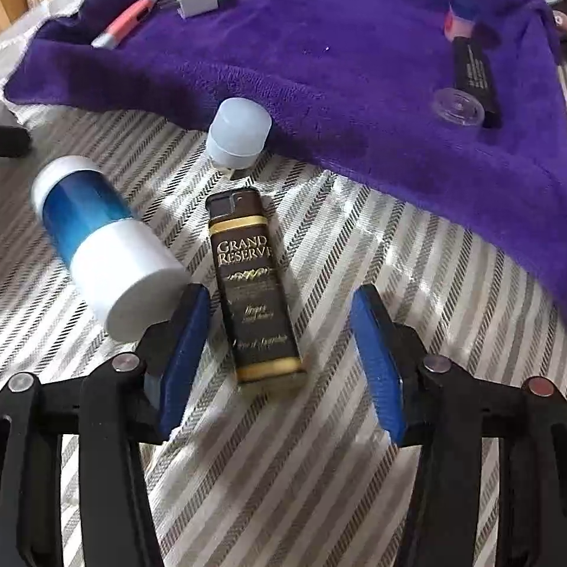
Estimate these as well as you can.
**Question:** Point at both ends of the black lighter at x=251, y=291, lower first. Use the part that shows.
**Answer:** x=272, y=392 and x=232, y=189

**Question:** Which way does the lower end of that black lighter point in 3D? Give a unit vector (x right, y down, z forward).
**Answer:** [0.21, 0.90, -0.37]

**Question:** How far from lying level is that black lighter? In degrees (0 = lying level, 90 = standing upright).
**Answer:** 0°

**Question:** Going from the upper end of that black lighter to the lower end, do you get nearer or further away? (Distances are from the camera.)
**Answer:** nearer

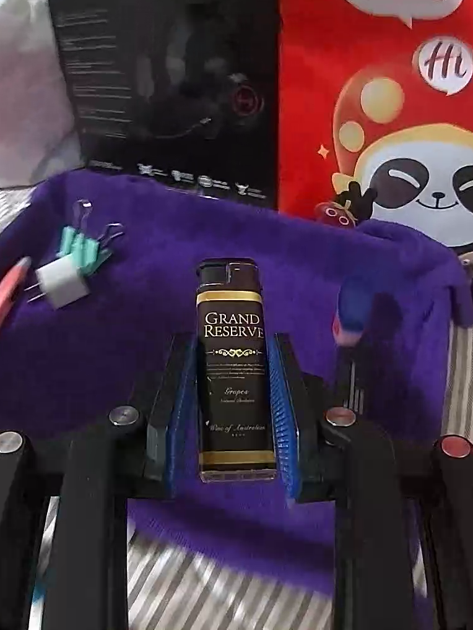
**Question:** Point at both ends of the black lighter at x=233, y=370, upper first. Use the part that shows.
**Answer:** x=227, y=258 and x=239, y=481

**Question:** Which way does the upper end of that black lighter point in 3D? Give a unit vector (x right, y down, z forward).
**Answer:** [-0.05, -0.92, 0.38]

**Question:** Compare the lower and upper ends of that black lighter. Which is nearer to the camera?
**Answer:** lower

